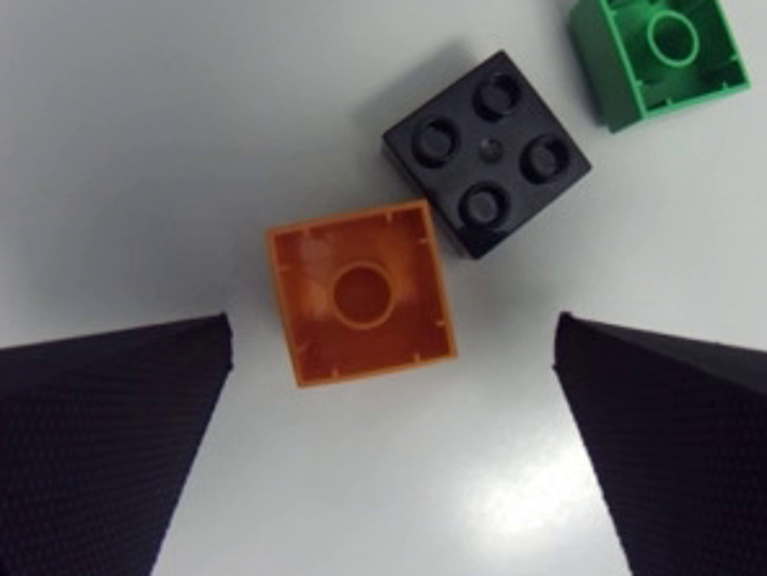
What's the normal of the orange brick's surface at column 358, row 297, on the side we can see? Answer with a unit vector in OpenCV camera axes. [-0.12, 0.02, -0.99]
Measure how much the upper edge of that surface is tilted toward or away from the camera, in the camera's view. 2 degrees toward the camera
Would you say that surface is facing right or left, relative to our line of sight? Left
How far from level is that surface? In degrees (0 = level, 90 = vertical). 8 degrees
